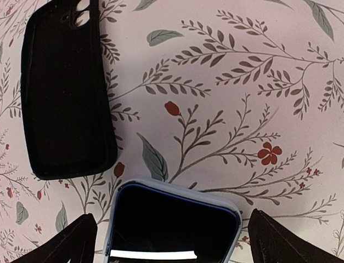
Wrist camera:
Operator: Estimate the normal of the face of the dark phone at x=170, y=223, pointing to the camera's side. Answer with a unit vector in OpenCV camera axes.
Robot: [-0.14, 0.04, -0.99]
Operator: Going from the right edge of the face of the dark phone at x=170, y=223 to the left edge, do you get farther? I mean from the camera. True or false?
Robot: true
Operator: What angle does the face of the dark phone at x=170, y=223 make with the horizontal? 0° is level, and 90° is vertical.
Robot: 3°
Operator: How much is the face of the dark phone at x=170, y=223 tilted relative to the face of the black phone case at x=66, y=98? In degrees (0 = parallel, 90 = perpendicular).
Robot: 3°
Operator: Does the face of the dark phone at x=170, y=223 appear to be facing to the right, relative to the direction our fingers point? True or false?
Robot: false
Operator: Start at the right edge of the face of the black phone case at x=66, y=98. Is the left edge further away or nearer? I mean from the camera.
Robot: further away
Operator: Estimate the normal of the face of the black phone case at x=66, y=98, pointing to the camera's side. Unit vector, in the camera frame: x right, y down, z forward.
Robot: [-0.16, 0.00, -0.99]
